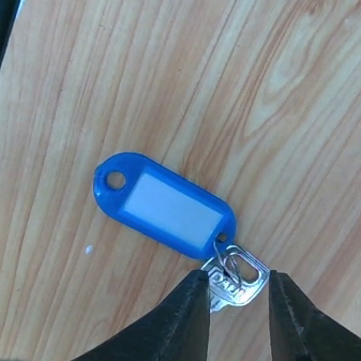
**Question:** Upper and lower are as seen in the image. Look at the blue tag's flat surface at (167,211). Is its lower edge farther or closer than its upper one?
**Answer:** Farther.

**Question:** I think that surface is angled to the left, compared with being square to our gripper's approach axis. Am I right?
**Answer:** No.

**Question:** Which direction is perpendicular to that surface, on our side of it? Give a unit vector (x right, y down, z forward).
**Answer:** x=0.06, y=0.25, z=-0.97

